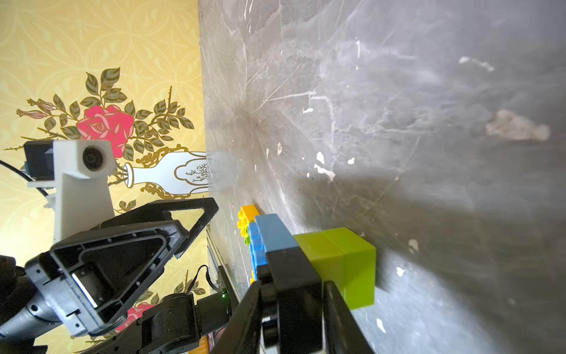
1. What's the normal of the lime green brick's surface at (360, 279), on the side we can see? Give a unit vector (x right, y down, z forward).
x=0.30, y=0.08, z=-0.95
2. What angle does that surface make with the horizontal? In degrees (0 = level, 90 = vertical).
76°
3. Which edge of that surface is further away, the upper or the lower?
lower
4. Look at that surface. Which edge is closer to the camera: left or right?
left
